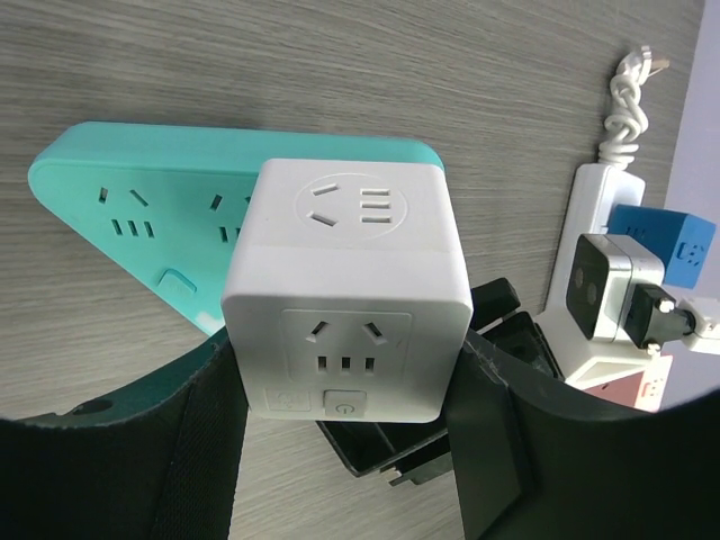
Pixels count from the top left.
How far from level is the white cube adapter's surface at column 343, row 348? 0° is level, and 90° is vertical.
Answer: 43°
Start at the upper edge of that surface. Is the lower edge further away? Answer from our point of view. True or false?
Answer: true
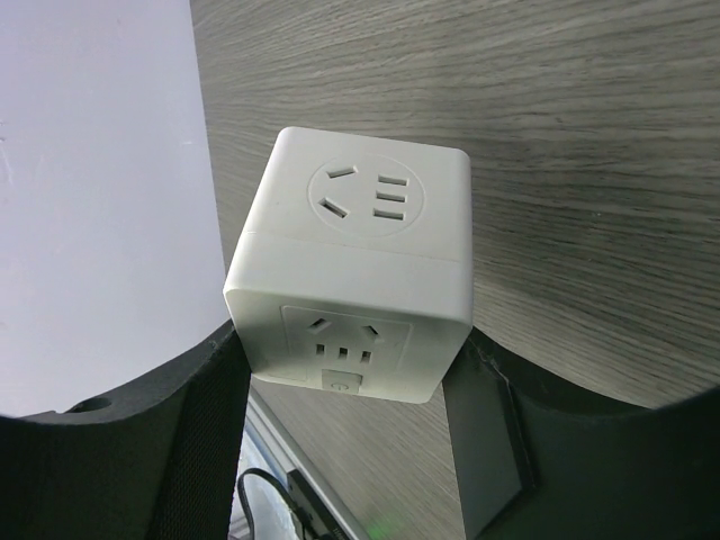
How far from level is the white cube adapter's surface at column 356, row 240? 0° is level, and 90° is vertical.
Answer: 74°
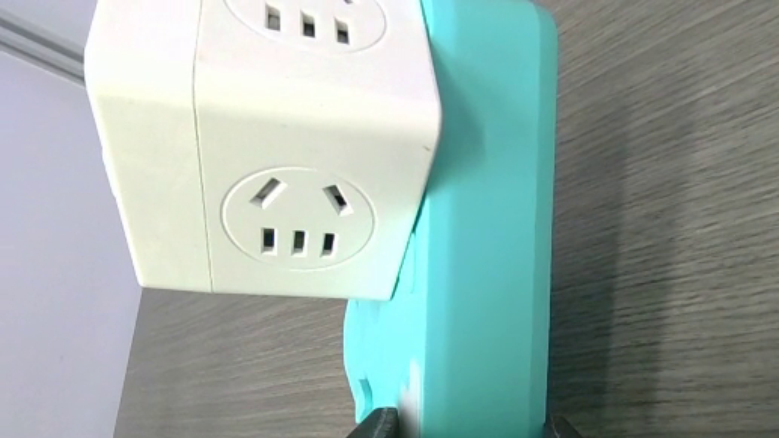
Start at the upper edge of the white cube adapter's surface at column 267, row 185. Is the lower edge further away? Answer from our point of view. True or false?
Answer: true
